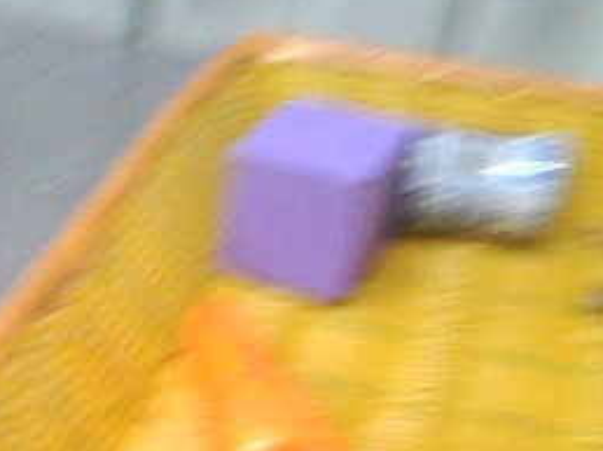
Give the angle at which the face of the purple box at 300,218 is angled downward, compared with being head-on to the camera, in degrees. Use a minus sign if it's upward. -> 26
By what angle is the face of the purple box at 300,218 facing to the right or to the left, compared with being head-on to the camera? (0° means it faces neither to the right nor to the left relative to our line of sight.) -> to the left by 22 degrees
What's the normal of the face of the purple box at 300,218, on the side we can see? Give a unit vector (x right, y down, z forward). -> x=-0.34, y=0.42, z=-0.84
